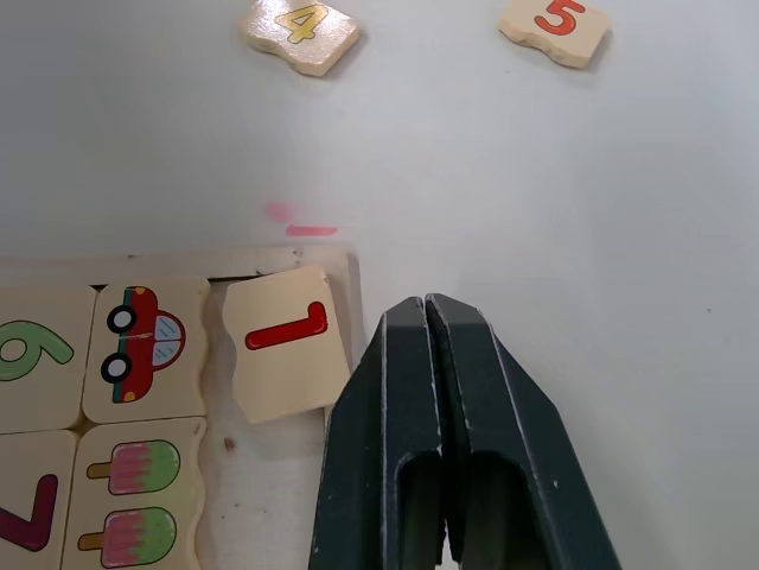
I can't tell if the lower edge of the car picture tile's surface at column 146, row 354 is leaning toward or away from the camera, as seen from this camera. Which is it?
toward
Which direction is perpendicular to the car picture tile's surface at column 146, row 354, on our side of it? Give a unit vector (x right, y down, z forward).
x=0.06, y=-0.36, z=-0.93
